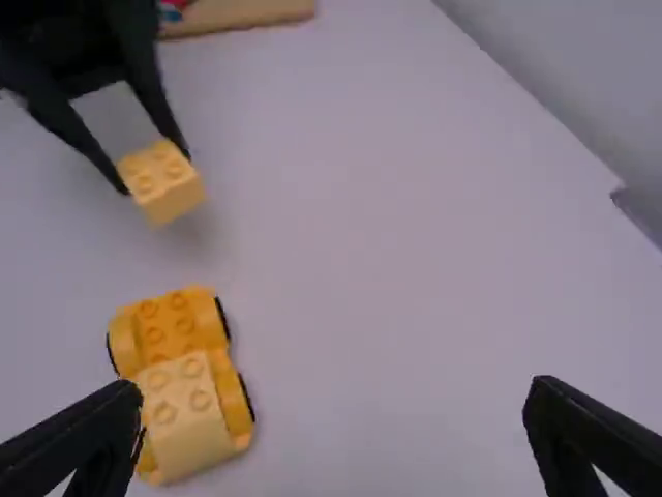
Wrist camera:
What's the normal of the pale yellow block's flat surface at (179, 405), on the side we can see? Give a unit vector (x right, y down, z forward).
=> (0.15, -0.52, -0.84)
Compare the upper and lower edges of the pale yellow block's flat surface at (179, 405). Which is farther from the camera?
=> Upper
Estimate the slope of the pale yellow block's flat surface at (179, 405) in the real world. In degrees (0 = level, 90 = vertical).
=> 3 degrees
